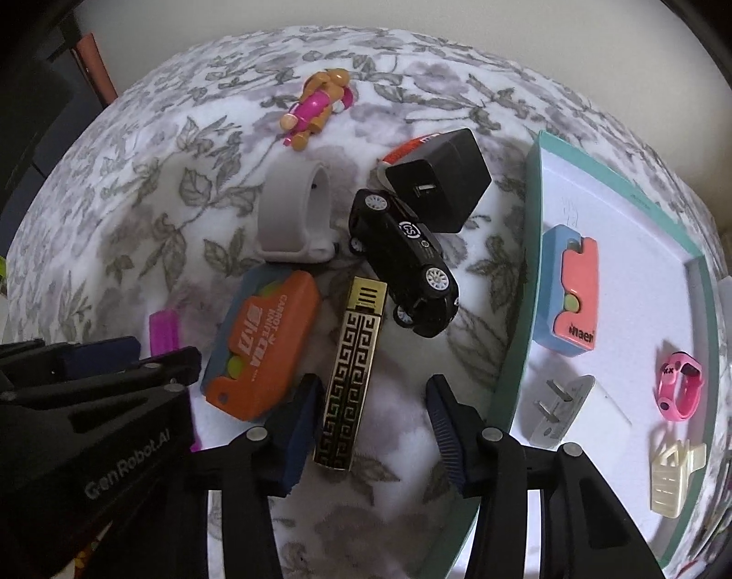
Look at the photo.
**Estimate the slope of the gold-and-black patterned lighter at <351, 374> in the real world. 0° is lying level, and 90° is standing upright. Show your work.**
Ends: lower <332, 468>; upper <370, 279>
Axis, upper to lower (right, down, forward): [-0.19, 0.91, -0.38]
Up: [-0.02, -0.37, -0.93]
Result: 1 degree

